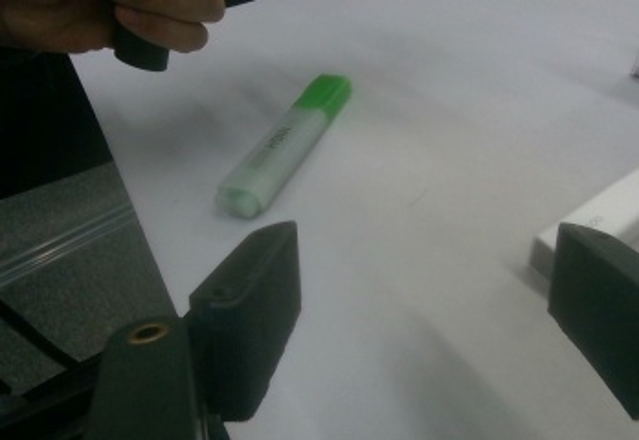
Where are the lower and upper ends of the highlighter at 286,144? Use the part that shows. 230,215 and 341,73
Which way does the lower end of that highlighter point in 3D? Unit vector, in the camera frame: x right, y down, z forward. (-0.41, 0.72, -0.56)
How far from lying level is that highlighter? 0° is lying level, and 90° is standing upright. 0°.
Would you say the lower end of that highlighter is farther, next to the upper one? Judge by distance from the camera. No.
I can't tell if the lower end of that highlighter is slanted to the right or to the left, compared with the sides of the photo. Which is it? Left.
